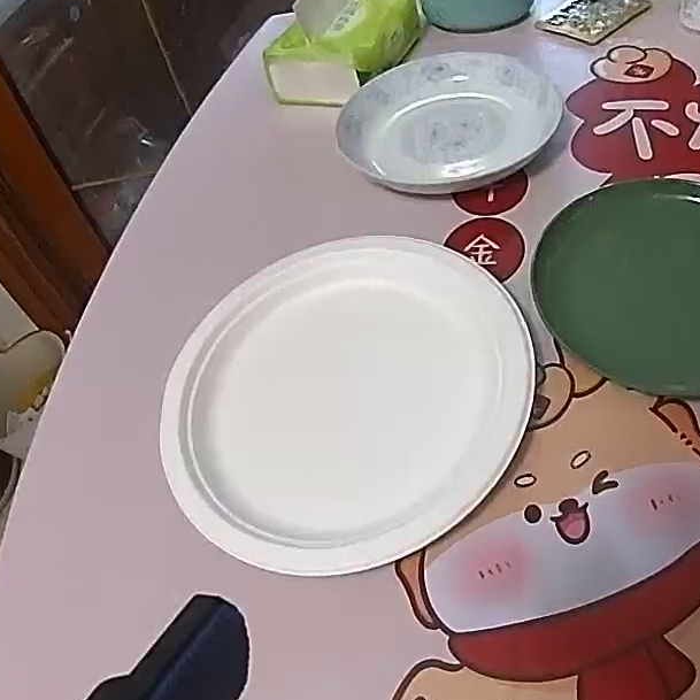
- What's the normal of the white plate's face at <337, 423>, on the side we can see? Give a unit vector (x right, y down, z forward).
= x=-0.28, y=-0.58, z=-0.77
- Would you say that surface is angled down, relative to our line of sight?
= No
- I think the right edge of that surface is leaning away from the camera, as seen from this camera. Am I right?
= No
